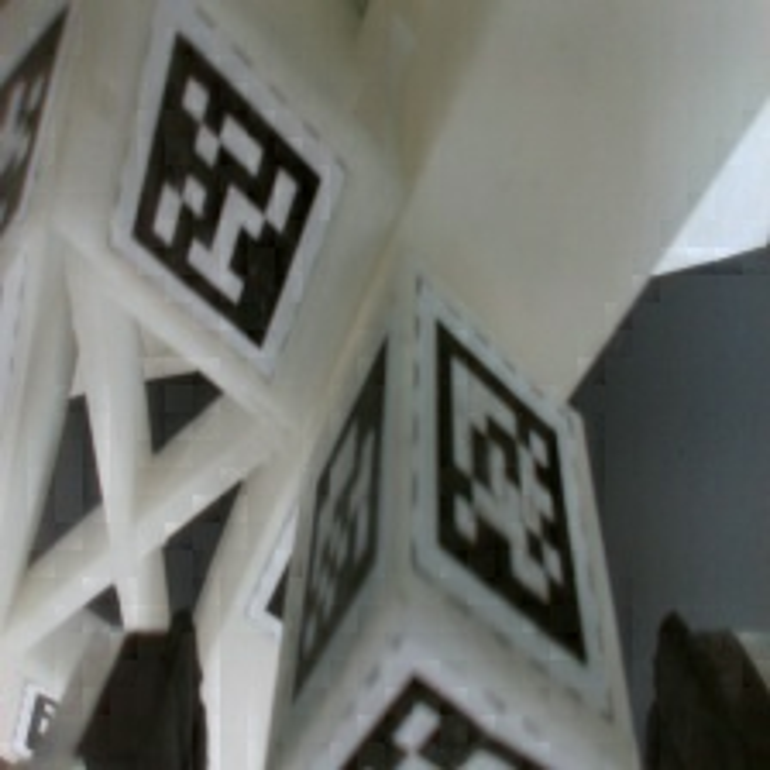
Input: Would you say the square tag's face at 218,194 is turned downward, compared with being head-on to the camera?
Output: Yes.
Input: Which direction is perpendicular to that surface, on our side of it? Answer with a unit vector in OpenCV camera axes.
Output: (-0.05, 0.64, -0.76)
